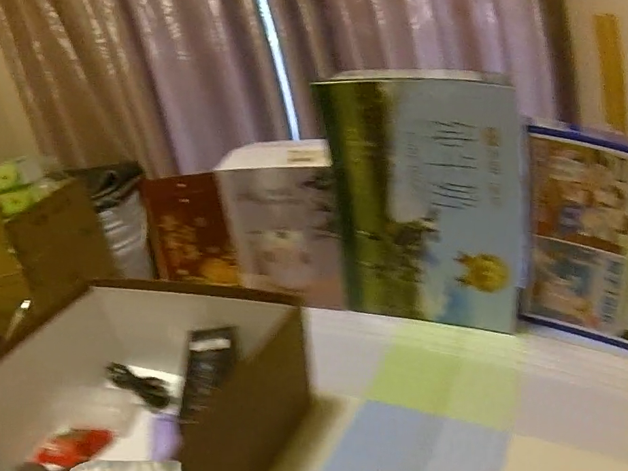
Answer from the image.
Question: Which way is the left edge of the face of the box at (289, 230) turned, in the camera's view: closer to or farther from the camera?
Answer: farther

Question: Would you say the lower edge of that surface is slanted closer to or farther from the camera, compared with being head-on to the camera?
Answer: farther

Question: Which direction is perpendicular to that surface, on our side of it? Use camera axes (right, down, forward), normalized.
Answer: (-0.29, 0.39, -0.87)

